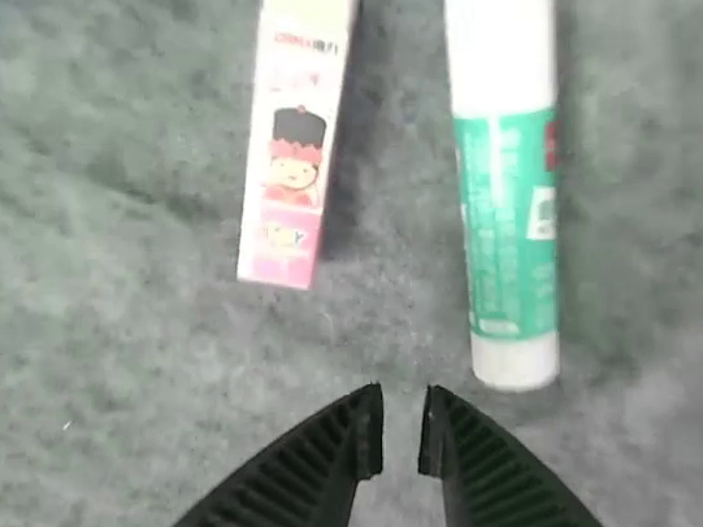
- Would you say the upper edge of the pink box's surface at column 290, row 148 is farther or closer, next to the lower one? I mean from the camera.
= Closer.
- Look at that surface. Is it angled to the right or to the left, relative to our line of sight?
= Left.
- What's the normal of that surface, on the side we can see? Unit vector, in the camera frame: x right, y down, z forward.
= (-0.10, 0.34, -0.94)
